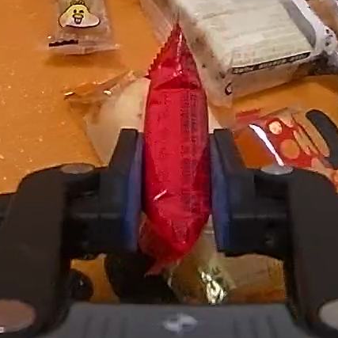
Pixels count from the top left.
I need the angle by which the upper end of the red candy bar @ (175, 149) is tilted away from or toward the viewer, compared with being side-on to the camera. 39° away
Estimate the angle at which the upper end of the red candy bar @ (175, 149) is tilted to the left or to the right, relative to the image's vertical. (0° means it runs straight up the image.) 2° right
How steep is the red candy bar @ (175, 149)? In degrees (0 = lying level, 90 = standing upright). 1°
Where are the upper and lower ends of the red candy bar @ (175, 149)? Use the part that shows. (179, 25) and (171, 271)
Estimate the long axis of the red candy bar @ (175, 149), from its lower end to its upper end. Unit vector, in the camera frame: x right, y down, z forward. x=0.03, y=-0.82, z=0.57
